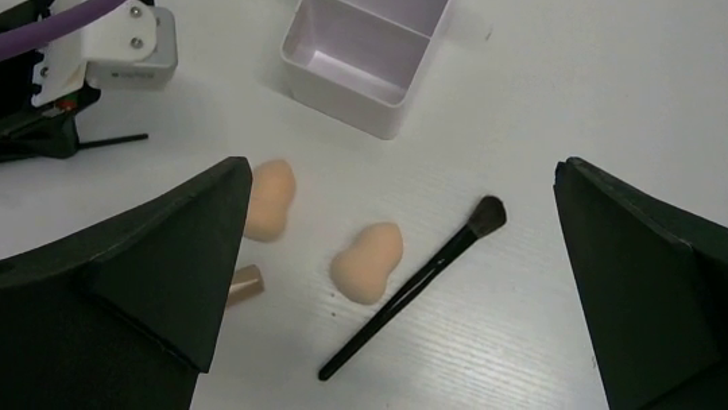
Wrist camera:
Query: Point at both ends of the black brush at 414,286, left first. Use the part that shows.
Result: 319,378 and 501,201
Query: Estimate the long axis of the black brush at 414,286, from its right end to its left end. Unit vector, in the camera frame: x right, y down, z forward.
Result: x=-0.75, y=0.64, z=-0.14
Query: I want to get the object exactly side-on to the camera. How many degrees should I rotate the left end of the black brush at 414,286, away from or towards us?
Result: turn it away from us by 7°
